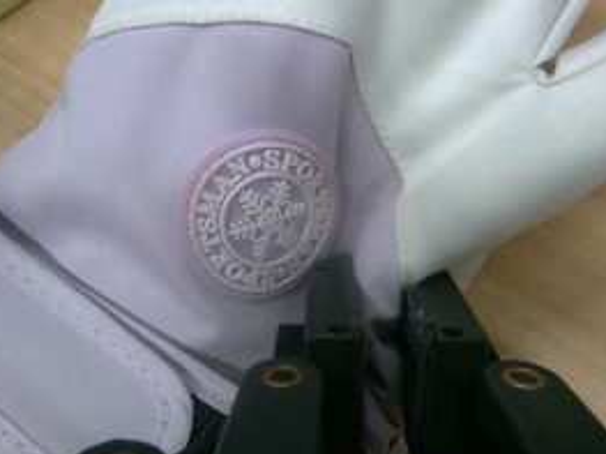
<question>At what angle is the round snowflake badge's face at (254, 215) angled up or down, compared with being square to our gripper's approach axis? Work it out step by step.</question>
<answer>Normal (right, down, forward): x=0.20, y=0.21, z=-0.96
Fingers: x=0.04, y=-0.21, z=0.98
Result: 0 deg</answer>
